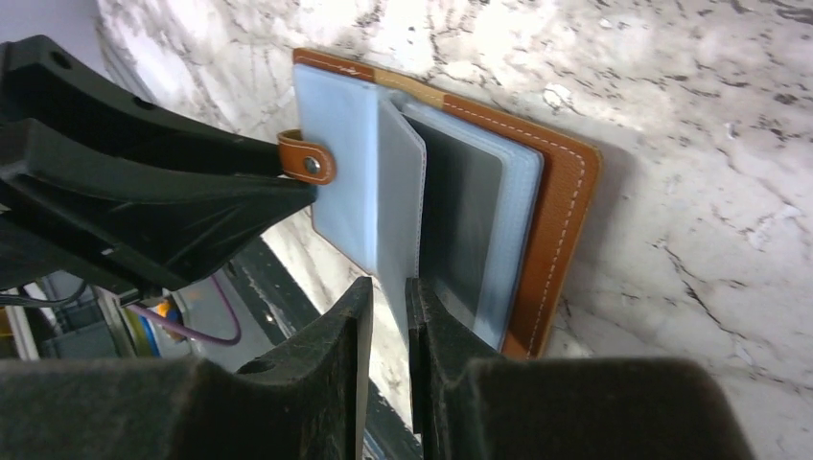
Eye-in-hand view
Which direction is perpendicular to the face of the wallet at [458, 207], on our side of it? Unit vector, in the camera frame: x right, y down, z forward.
(-0.77, 0.28, -0.57)
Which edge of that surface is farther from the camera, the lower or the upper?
lower
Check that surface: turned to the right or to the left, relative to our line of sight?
left
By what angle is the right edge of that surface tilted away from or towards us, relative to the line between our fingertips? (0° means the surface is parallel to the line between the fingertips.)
towards by 51 degrees
